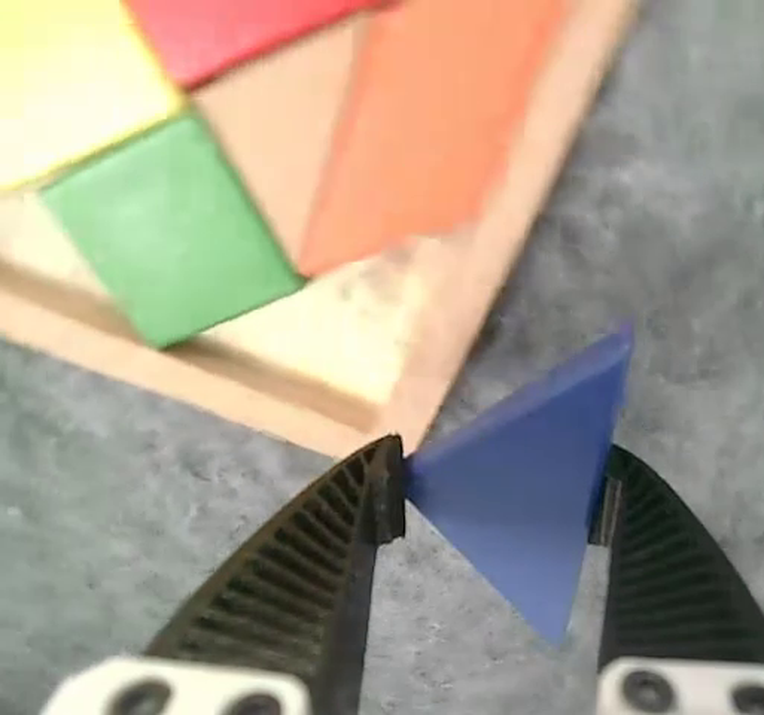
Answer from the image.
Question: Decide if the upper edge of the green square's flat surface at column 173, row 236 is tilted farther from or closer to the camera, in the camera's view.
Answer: Closer.

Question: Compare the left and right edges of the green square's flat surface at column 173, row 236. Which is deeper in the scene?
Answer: Left.

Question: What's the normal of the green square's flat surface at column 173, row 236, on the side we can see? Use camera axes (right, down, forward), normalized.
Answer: (-0.13, 0.49, -0.86)

